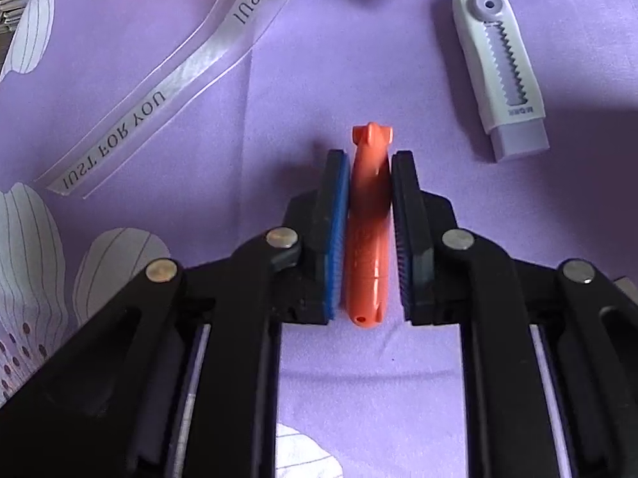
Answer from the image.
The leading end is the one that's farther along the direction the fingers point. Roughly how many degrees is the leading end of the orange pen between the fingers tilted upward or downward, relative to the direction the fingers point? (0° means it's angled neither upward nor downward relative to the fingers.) 53 degrees upward
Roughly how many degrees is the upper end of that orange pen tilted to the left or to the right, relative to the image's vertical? 2 degrees to the right
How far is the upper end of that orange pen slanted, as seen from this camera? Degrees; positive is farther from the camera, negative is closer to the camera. -2
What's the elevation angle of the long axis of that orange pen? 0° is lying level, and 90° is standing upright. 7 degrees
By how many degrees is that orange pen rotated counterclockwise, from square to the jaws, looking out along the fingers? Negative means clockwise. -3
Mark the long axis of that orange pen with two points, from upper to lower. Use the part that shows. <372, 123> and <364, 327>
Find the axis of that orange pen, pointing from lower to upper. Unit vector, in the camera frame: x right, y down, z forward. [0.06, -1.00, -0.08]
